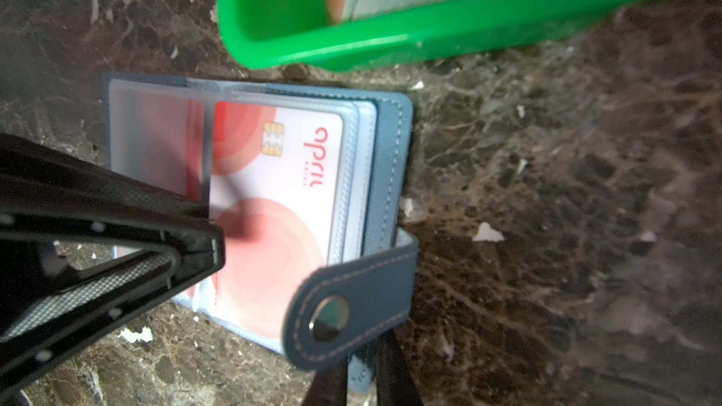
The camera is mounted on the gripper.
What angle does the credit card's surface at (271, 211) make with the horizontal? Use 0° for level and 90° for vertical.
0 degrees

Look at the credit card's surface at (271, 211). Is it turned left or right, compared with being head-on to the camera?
left

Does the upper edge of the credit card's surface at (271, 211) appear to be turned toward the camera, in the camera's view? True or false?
true

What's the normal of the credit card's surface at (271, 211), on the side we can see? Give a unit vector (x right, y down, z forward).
(-0.34, 0.15, -0.93)

